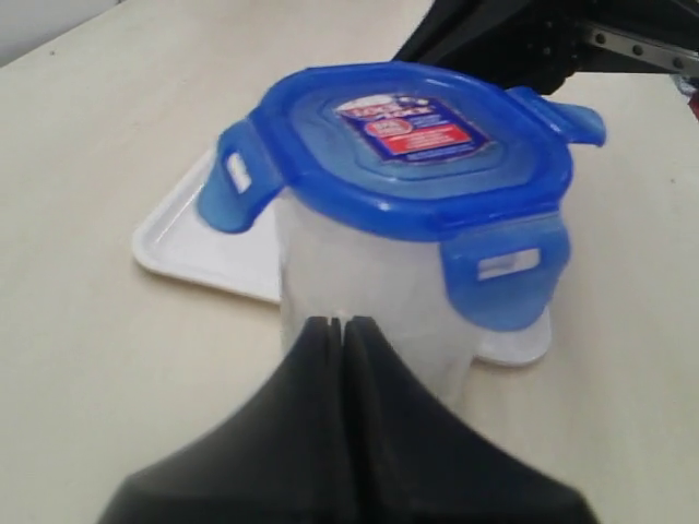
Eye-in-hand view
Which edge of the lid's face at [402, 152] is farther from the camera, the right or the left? right
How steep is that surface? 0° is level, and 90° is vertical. 1 degree
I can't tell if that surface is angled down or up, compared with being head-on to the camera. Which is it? up
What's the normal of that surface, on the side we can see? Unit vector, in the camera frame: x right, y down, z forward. (0.08, -0.74, -0.67)
